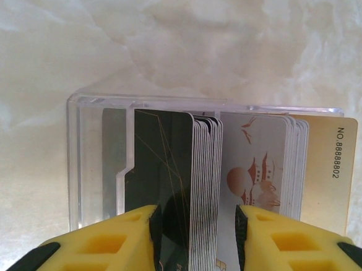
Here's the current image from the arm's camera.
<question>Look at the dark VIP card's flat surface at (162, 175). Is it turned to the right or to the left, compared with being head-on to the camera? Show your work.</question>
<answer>Normal (right, down, forward): [-0.62, 0.13, -0.78]
Result: Left.</answer>
